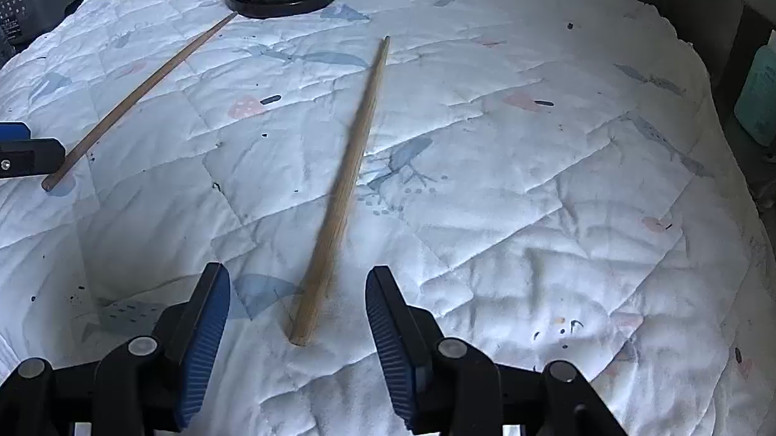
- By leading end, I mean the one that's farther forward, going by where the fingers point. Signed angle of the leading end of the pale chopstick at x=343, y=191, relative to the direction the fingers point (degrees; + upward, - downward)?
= 32
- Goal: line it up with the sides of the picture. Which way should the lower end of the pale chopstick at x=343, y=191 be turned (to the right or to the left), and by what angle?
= turn it 16° right
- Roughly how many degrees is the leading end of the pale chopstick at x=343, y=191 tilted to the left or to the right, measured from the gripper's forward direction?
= 20° right
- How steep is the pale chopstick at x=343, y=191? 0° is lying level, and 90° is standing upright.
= 1°
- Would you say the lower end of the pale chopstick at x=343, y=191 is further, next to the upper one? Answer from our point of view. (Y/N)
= N
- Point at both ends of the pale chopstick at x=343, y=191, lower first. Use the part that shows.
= x=295, y=344 and x=385, y=36
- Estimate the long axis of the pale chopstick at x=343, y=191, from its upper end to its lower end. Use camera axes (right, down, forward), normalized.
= (-0.14, 0.77, -0.62)
